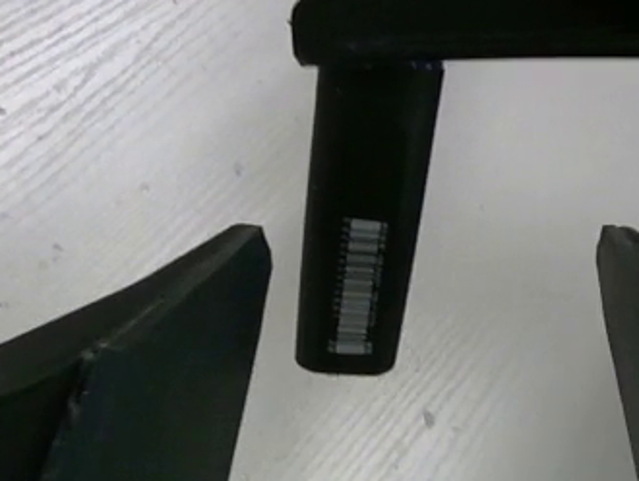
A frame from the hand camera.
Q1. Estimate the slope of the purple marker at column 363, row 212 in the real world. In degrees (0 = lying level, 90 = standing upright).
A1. 33 deg.

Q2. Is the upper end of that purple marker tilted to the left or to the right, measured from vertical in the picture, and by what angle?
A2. To the right by 7 deg.

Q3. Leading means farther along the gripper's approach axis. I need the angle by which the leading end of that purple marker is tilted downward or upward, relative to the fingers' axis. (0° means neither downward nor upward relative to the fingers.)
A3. Upward by 55 deg.

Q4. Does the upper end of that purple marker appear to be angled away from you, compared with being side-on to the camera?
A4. Nope.

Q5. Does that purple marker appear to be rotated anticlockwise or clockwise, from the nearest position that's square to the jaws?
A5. Clockwise.

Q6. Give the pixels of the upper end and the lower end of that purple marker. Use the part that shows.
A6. column 382, row 54 and column 343, row 375

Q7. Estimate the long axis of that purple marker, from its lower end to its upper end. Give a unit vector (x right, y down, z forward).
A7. [0.09, -0.92, -0.39]

